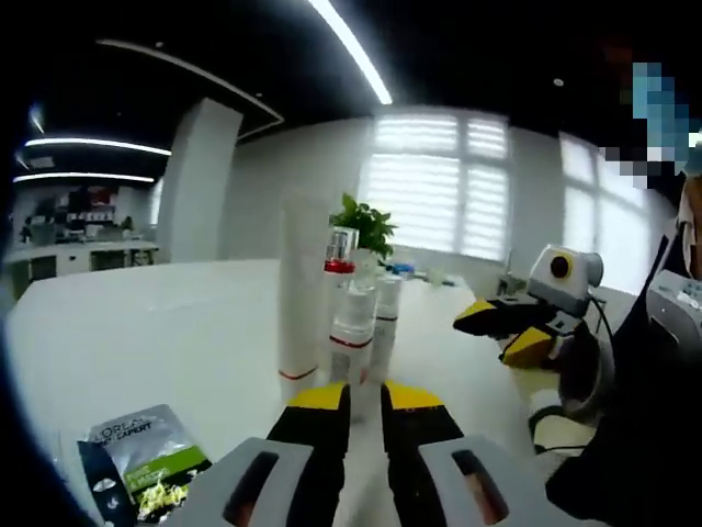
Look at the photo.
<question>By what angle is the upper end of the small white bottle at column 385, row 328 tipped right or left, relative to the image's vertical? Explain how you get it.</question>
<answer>Ends: upper column 391, row 274; lower column 378, row 382
Result: 7° right.</answer>
